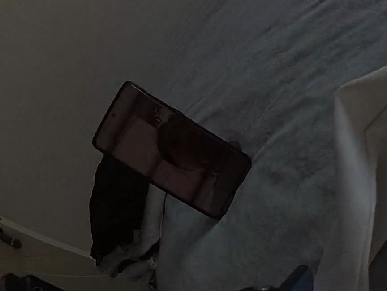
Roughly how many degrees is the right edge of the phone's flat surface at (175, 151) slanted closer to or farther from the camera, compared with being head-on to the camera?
5° closer to the camera
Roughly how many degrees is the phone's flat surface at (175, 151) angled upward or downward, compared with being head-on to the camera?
1° downward
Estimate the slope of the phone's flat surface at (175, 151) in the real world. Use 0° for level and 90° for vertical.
70°
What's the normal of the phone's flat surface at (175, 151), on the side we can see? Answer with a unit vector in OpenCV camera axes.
[-0.02, 0.01, -1.00]
